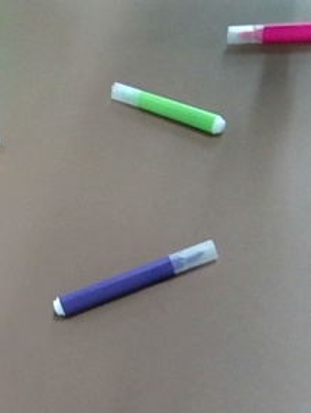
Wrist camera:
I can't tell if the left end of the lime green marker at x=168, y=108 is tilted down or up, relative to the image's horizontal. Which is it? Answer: Up.
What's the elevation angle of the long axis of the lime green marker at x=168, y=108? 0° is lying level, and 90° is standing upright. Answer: 1°.
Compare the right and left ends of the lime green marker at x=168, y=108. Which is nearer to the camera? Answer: The right end.
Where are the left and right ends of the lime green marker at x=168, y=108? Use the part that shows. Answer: x=111, y=90 and x=225, y=126
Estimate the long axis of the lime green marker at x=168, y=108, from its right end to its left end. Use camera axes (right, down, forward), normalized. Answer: (-0.76, -0.35, 0.55)
